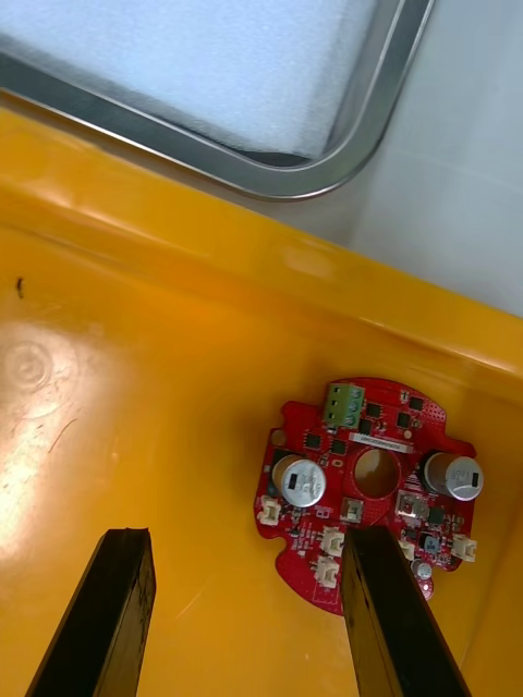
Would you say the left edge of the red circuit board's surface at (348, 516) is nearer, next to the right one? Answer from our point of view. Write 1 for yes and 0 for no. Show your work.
Normal (right, down, forward): [0.21, -0.10, -0.97]
Result: 1
